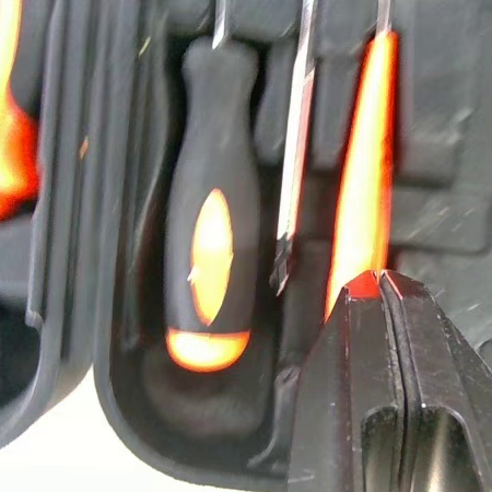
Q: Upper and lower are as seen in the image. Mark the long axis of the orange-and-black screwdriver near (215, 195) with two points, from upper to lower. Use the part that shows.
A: (224, 0) and (208, 371)
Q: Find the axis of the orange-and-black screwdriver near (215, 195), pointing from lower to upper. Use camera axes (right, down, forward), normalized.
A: (0.04, -1.00, 0.08)
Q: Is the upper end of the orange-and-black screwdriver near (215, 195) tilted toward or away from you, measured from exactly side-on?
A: away
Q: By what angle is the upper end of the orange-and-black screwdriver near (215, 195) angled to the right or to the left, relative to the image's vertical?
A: 3 deg right
